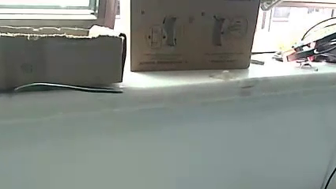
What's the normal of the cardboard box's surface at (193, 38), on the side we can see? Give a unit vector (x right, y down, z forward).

[0.39, 0.24, -0.89]

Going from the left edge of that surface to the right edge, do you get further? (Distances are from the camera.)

Yes

